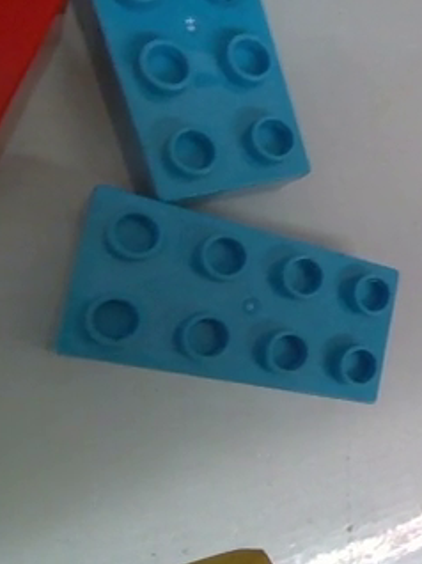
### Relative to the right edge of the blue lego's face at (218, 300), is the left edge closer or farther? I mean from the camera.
Closer.

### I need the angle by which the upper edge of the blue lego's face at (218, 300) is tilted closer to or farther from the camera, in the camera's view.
Farther by 3 degrees.

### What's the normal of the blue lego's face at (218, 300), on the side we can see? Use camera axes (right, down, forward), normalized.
x=0.22, y=-0.07, z=-0.97

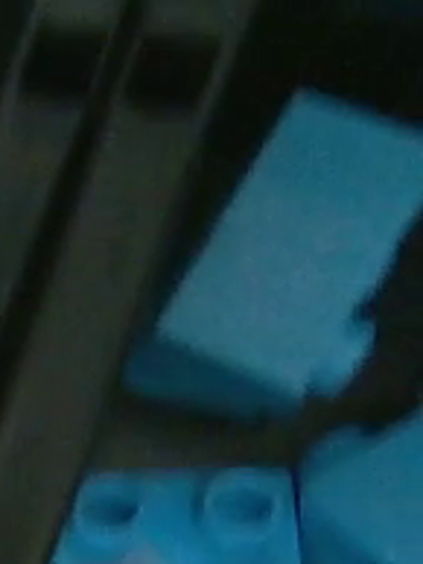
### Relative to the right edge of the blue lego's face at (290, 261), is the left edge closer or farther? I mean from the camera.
Closer.

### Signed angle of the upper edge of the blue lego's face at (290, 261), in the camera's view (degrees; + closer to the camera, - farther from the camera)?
-16

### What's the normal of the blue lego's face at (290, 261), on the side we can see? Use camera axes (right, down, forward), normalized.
x=0.23, y=-0.25, z=-0.94

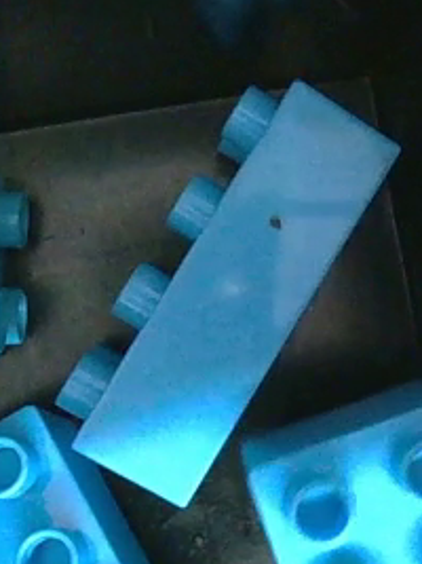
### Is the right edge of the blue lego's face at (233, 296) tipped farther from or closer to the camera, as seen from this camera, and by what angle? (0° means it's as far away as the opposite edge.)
Farther by 4 degrees.

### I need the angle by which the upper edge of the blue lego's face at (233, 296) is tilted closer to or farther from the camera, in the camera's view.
Closer by 3 degrees.

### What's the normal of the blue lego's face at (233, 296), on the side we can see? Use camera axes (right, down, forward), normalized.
x=0.05, y=0.04, z=-1.00

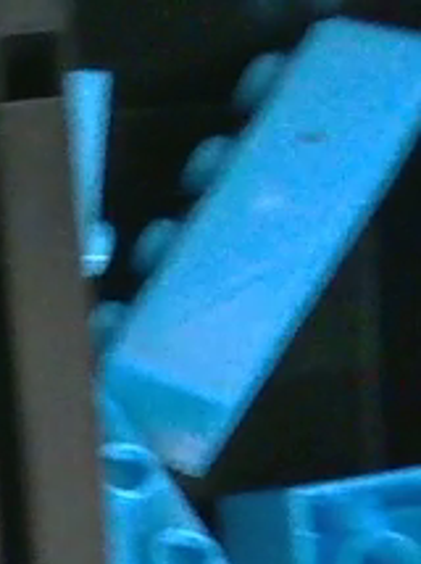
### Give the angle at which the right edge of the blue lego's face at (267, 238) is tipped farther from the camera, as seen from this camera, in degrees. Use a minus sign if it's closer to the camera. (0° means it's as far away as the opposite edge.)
17

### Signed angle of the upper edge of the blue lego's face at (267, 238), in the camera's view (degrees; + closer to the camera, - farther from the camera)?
-27

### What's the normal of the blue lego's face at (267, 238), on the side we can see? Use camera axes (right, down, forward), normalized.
x=0.23, y=-0.42, z=-0.88

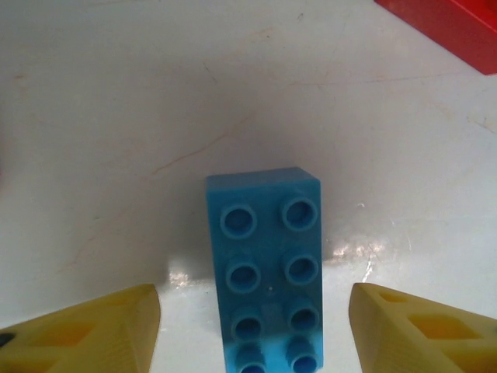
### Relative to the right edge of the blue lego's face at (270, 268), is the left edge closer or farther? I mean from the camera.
Closer.

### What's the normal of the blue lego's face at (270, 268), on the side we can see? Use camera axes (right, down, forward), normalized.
x=0.10, y=0.23, z=-0.97

